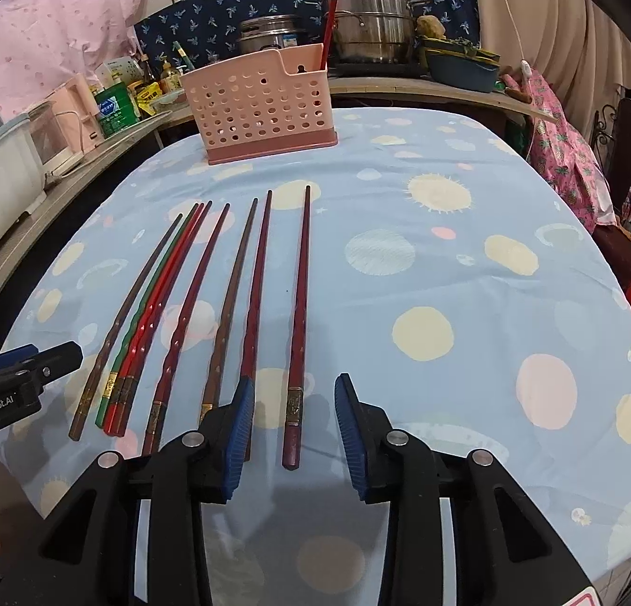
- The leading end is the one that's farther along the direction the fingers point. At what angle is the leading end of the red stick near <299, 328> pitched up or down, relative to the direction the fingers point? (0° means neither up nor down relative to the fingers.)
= Up by 39 degrees
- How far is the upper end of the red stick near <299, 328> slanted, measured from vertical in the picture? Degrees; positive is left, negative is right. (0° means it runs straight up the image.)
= -4
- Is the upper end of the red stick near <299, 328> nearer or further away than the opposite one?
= Further away
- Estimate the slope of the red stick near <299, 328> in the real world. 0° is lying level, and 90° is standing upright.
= 0 degrees
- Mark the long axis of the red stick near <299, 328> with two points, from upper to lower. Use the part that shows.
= <308, 185> and <290, 470>
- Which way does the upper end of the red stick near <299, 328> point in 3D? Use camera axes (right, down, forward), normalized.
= x=0.02, y=-0.78, z=0.63
